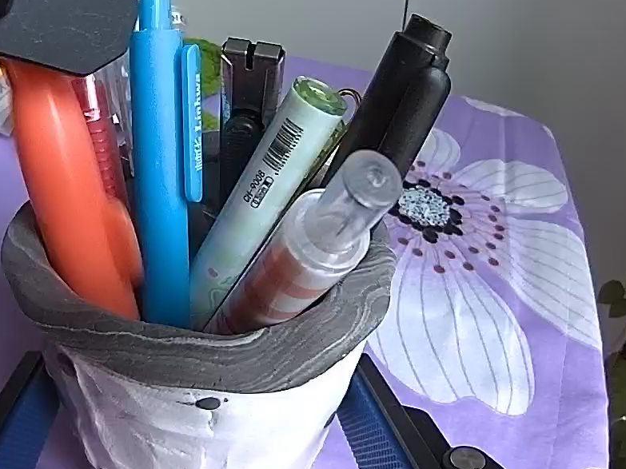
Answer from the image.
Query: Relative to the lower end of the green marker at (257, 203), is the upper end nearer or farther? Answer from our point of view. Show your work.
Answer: Ends: upper (329, 86); lower (184, 319)
Axis, lower to upper (right, down, forward): x=0.53, y=-0.74, z=-0.41
Result: Nearer
